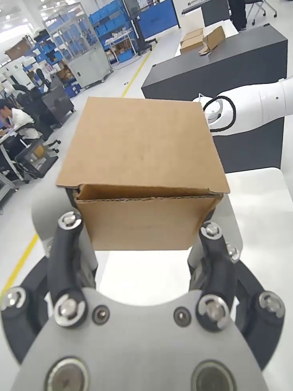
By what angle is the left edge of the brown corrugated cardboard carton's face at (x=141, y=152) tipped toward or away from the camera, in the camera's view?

toward by 2°

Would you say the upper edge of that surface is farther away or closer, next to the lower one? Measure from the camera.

farther away

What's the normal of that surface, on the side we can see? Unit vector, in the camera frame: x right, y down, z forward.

[0.05, -0.53, -0.85]

